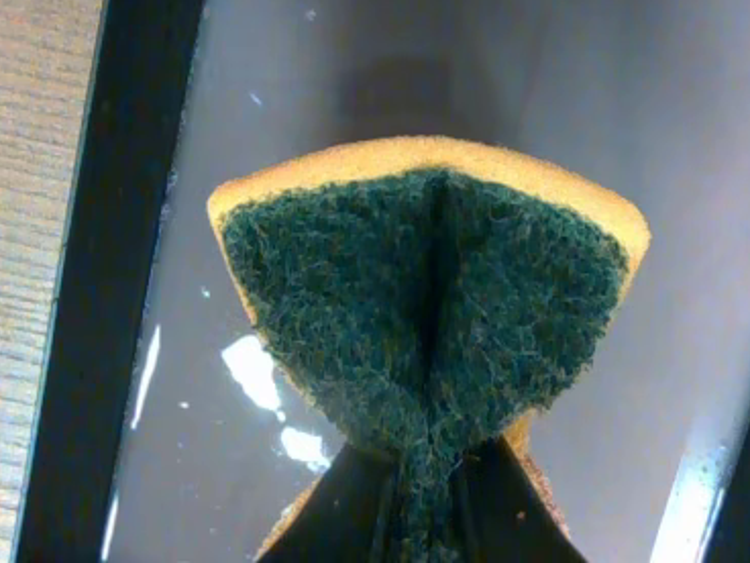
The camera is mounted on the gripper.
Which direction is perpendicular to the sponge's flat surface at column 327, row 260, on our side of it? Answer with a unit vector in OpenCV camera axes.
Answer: x=-0.12, y=-0.02, z=-0.99
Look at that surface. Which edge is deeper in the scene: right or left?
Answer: left
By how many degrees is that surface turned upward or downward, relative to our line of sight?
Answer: up by 3°
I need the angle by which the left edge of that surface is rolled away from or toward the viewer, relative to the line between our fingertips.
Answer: away by 2°
